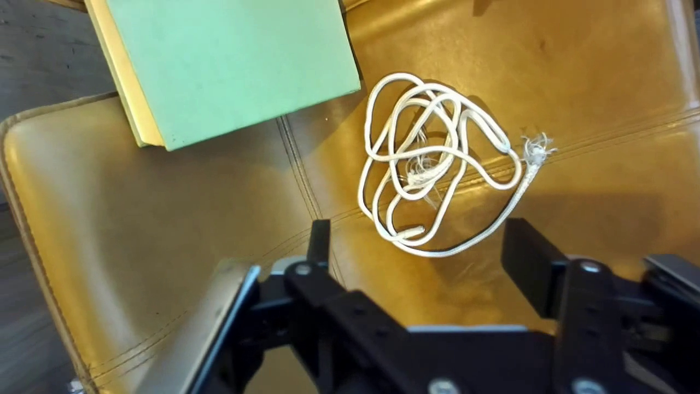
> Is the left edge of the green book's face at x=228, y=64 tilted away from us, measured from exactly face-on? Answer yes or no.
No.
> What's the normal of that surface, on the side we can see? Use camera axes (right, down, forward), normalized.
(0.71, -0.03, -0.70)
